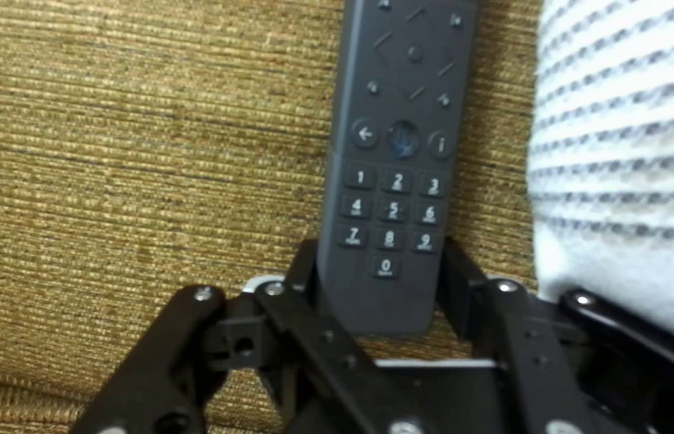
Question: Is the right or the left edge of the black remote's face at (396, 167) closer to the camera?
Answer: Left

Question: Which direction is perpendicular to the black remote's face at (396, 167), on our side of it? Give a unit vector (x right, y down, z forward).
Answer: x=0.22, y=0.11, z=-0.97

